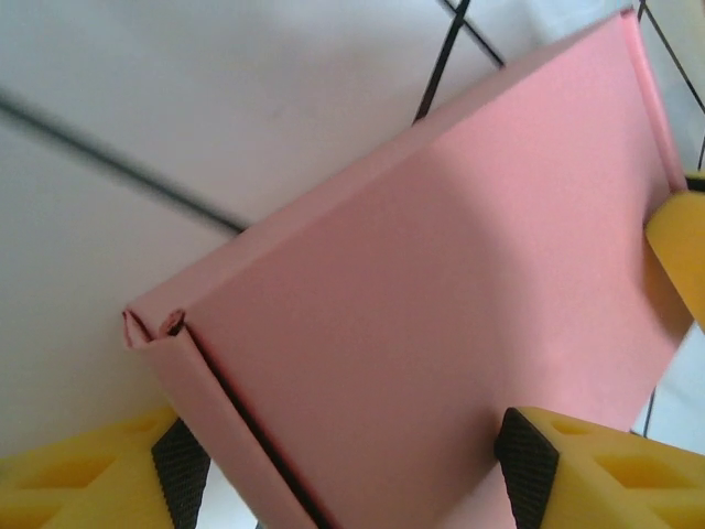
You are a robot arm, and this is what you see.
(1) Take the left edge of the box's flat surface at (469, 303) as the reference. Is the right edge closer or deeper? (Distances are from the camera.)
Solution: deeper
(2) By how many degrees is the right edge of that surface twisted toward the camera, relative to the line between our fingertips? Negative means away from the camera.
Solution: -32
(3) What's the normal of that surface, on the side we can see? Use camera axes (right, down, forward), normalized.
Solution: x=0.53, y=-0.02, z=-0.85
